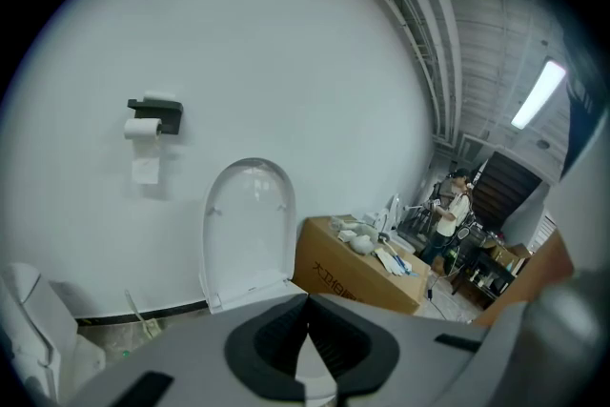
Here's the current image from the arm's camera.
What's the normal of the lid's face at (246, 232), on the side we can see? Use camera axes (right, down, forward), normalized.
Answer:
(0.70, 0.21, -0.68)
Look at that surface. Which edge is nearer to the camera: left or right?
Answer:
Left.
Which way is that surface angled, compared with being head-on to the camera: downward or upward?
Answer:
Down.
